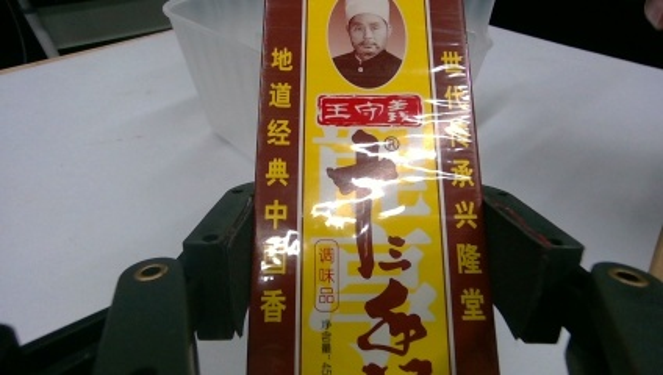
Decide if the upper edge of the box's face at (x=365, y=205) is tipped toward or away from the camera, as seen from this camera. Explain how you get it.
Normal (right, down, forward): x=0.00, y=-0.21, z=-0.98
Result: Away from the camera
